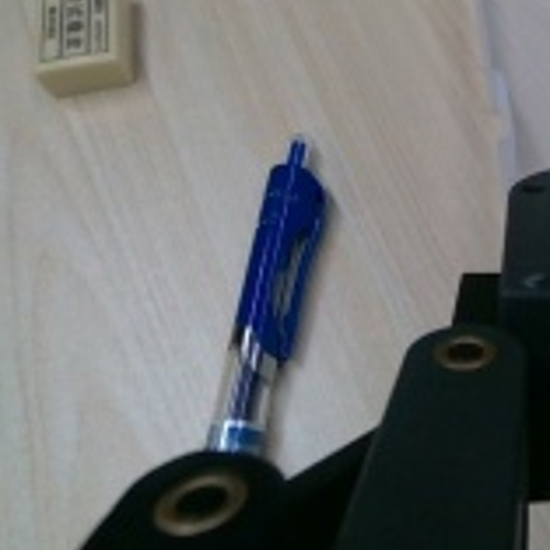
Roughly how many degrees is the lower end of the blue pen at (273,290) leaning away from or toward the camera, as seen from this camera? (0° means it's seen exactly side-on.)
Toward the camera by 17°.
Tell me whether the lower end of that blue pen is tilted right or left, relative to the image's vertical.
Left.
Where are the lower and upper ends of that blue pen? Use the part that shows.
(232,452) and (312,140)
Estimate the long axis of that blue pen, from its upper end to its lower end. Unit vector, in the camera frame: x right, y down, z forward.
(-0.21, 0.93, -0.30)
